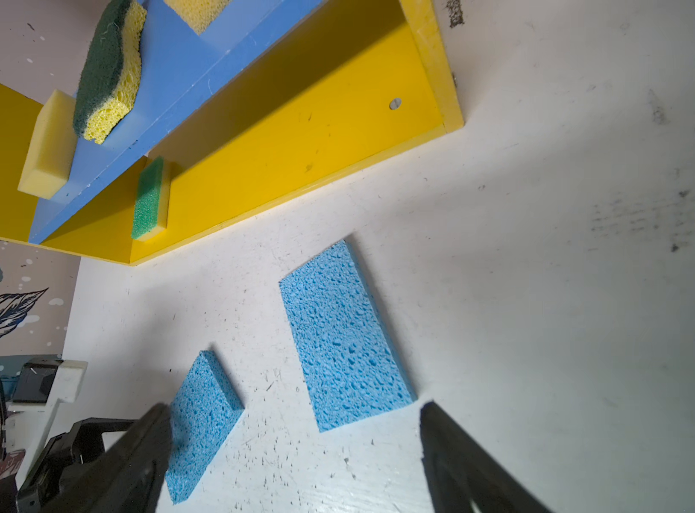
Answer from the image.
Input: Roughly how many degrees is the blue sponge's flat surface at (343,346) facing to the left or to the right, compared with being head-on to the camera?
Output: 28 deg to the left
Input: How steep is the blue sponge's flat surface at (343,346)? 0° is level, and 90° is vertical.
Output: 0 deg
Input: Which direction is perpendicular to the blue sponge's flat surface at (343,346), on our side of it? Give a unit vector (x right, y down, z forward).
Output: [-0.46, -0.22, -0.86]
